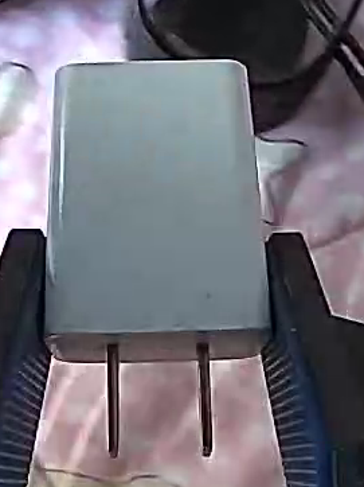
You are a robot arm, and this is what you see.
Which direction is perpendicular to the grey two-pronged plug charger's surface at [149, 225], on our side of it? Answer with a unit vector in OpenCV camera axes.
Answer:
(-0.02, -0.30, -0.95)
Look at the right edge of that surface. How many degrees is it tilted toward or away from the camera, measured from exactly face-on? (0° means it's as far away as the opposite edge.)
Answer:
3 deg toward the camera
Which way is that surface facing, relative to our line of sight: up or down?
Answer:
up
